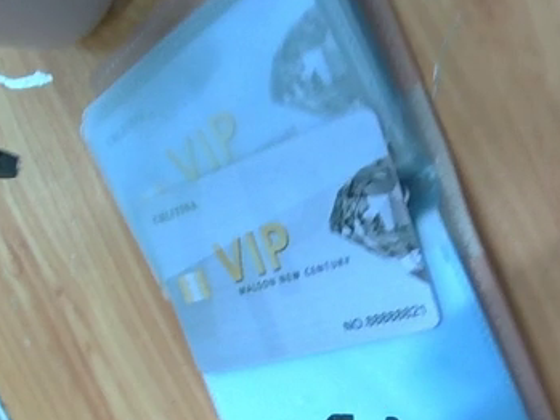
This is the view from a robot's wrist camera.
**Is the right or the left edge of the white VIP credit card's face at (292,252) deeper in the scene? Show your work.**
Normal (right, down, forward): x=-0.59, y=0.15, z=-0.79
Result: Left.

